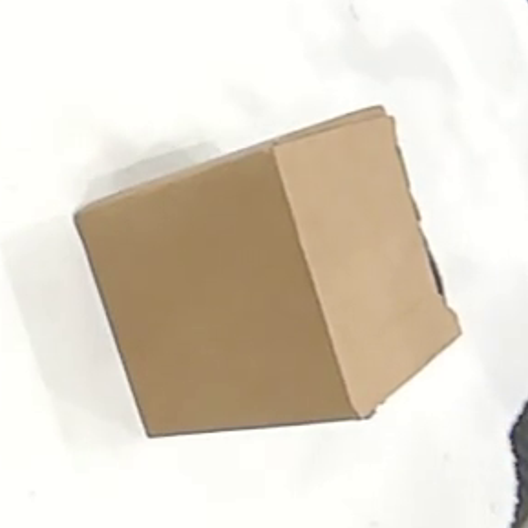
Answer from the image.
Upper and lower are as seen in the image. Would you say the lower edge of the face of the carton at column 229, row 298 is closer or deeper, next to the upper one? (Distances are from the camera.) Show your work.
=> Normal (right, down, forward): (-0.36, 0.25, -0.90)
Result: deeper
